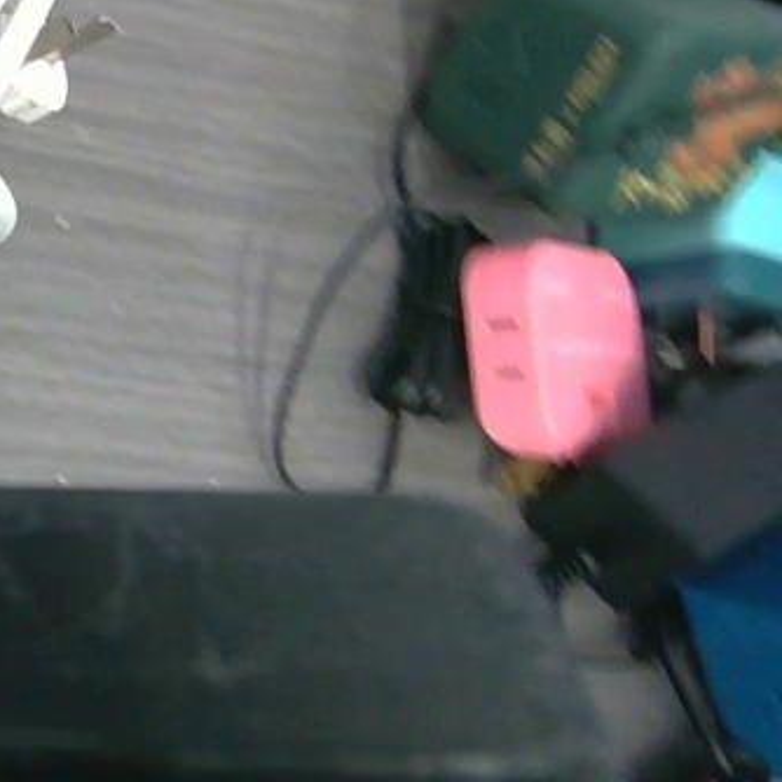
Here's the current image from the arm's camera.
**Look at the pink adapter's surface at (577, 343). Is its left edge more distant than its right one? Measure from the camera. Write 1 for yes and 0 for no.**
0

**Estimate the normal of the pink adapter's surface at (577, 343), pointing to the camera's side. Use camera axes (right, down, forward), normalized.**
(0.84, -0.03, -0.55)

